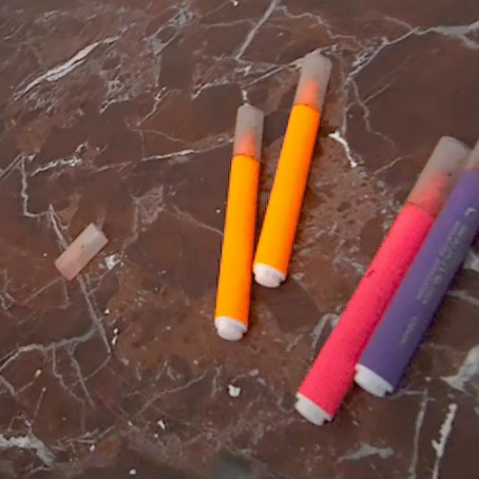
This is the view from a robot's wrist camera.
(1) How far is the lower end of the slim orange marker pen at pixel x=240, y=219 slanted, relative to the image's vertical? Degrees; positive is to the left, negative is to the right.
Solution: 5
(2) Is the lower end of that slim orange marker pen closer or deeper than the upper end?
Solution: closer
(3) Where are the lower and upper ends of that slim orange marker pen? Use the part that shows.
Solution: x=229, y=339 and x=251, y=103
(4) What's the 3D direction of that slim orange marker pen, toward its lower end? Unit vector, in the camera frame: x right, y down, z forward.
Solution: x=-0.11, y=0.85, z=-0.51
